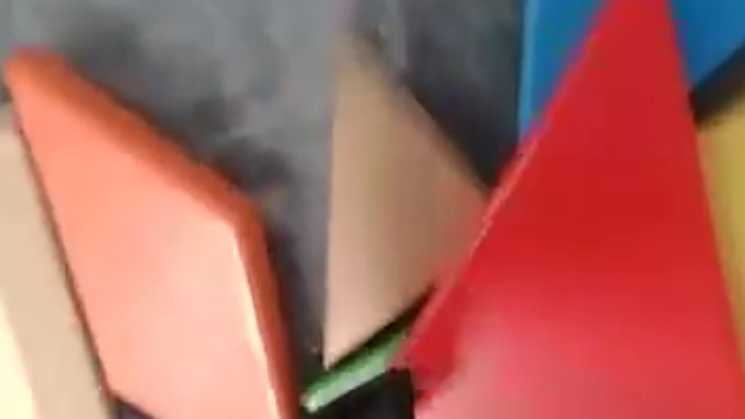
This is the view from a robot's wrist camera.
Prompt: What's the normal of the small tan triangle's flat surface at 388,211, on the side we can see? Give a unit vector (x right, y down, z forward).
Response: [-0.31, 0.30, -0.90]

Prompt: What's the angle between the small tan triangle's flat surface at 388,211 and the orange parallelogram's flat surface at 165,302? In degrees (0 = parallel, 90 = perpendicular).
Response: 8°

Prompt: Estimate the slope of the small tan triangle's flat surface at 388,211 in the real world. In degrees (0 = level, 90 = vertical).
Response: 8°

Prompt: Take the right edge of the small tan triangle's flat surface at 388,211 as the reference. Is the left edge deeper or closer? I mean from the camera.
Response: deeper

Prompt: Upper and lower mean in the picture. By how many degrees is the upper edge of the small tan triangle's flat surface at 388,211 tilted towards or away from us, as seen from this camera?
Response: towards by 18°

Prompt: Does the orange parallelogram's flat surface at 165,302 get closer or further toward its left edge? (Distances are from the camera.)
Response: further

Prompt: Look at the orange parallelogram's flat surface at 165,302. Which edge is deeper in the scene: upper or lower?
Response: lower

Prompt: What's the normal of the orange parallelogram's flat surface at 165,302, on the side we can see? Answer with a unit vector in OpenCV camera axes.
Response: [-0.20, 0.39, -0.90]

